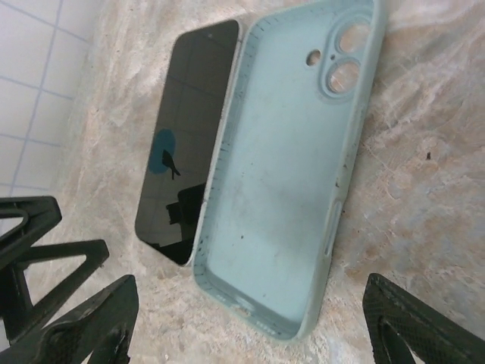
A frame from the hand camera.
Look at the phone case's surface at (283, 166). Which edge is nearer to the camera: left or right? Right.
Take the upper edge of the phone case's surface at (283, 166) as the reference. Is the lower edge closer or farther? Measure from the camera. Closer.
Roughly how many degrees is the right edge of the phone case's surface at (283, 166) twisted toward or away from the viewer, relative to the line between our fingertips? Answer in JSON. {"direction": "toward", "degrees": 39}
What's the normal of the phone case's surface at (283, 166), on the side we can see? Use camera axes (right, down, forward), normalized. (-0.65, -0.15, -0.74)
